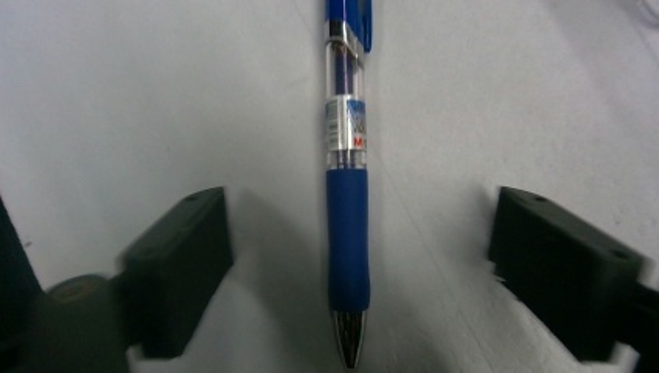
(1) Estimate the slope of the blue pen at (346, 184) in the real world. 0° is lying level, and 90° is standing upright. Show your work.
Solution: Ends: lower (348, 367); upper (344, 0)
Axis, upper to lower (right, down, forward): (0.01, 1.00, -0.08)
Up: (0.00, -0.06, -1.00)
Result: 1 degree.
